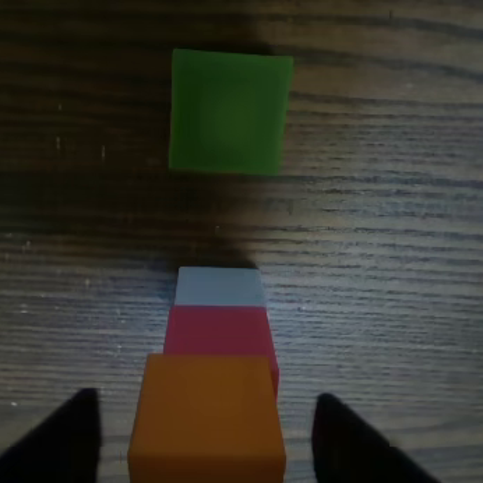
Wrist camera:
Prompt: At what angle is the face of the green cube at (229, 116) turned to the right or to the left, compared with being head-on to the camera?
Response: to the right by 2 degrees

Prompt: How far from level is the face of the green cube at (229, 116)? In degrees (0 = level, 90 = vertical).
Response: 2 degrees

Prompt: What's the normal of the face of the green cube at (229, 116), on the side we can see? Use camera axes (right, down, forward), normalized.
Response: [0.06, 0.35, -0.94]

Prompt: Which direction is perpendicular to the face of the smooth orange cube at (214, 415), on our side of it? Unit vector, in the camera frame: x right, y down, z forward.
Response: [0.03, -0.89, -0.46]

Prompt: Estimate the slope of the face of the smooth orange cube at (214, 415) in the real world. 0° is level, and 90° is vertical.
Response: 84 degrees

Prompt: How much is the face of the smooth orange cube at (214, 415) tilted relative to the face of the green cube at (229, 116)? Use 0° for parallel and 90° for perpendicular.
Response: 83 degrees

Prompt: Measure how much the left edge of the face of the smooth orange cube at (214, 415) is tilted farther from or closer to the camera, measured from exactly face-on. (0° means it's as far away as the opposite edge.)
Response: 0 degrees

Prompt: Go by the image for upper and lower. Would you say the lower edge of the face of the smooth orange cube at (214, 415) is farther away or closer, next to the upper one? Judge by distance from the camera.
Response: closer

